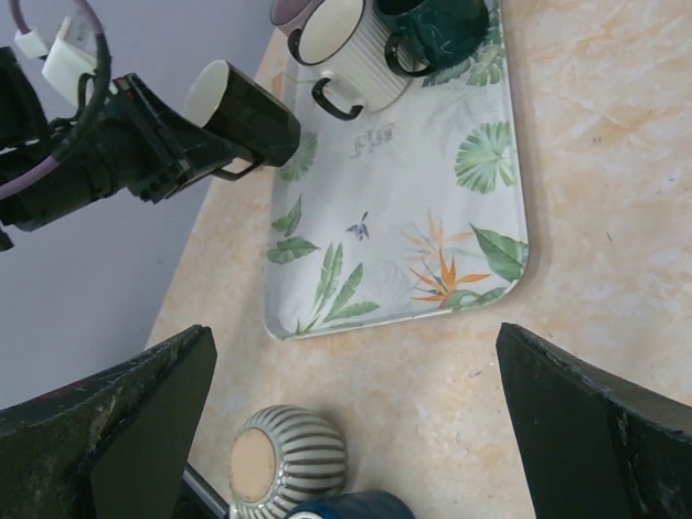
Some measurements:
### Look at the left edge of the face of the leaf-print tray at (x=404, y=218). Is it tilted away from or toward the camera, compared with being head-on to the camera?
Away from the camera.

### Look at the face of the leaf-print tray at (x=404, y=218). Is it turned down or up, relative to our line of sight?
Up.

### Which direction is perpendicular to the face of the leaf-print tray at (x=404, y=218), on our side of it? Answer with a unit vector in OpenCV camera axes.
x=-0.63, y=-0.29, z=-0.72

